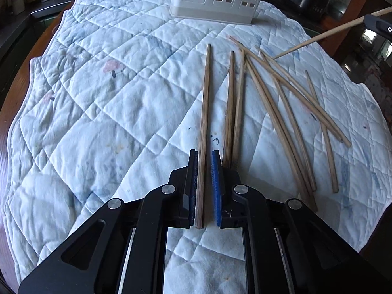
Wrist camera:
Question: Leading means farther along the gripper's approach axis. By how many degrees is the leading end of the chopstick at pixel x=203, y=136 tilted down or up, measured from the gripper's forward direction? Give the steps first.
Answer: Ends: upper x=208, y=43; lower x=198, y=228
Axis, lower to upper (right, down, forward): (0.07, -0.87, 0.49)
Fingers: (0.03, -0.46, 0.89)
Result: 33 degrees up

